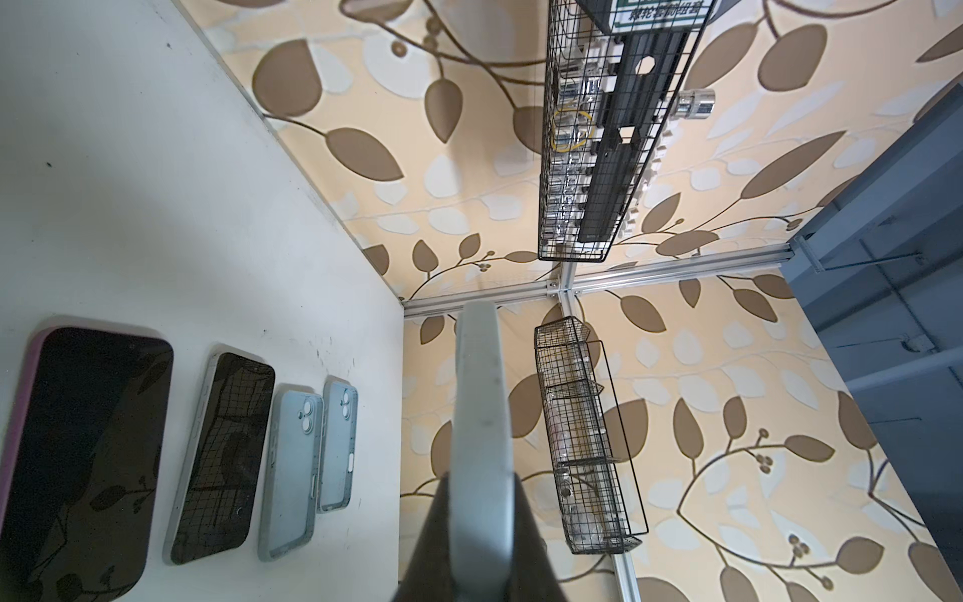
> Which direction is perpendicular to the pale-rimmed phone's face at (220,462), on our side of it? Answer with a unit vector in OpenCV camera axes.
[0.99, -0.12, -0.11]
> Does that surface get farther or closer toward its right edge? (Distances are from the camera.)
farther
